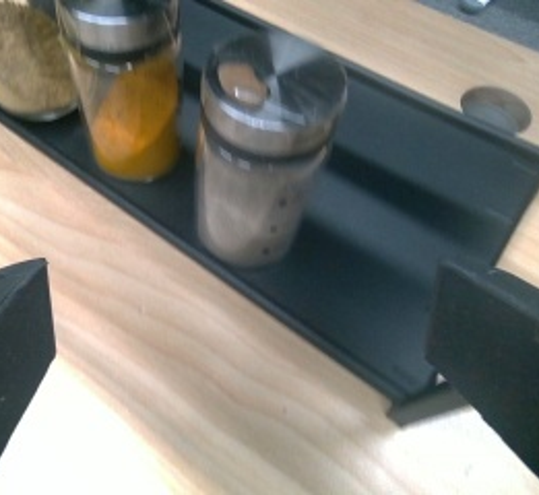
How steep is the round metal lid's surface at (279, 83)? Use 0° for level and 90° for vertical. 2°
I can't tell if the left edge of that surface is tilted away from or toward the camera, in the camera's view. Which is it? toward the camera
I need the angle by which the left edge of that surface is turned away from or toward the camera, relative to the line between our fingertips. 0°
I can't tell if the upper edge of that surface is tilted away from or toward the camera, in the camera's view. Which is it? away from the camera
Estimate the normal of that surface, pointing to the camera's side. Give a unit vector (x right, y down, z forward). [0.15, -0.44, -0.88]
